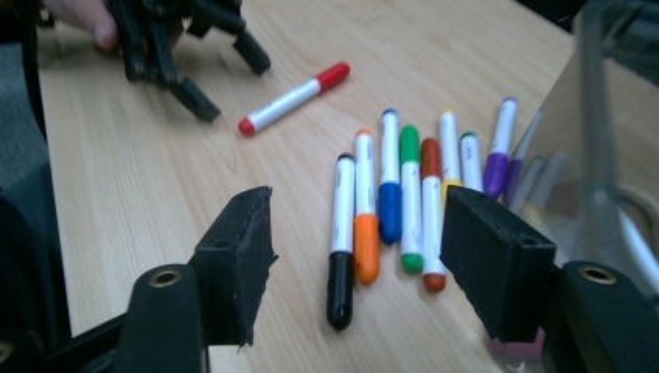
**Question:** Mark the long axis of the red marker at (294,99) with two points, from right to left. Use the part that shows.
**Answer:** (349,66) and (240,131)

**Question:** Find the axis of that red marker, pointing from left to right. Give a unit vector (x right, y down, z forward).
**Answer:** x=0.69, y=-0.56, z=0.46

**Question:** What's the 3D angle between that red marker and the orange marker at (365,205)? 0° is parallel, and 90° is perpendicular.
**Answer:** 41 degrees

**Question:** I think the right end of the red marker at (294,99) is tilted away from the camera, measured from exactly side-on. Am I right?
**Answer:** Yes

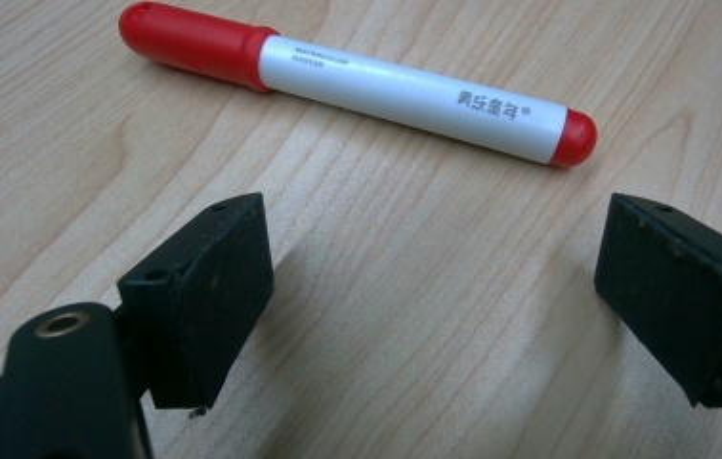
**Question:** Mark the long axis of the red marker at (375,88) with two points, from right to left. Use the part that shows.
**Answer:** (592,147) and (119,21)

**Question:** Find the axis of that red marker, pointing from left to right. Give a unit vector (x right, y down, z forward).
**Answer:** x=0.93, y=0.29, z=-0.22

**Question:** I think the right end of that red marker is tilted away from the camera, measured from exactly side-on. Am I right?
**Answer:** No

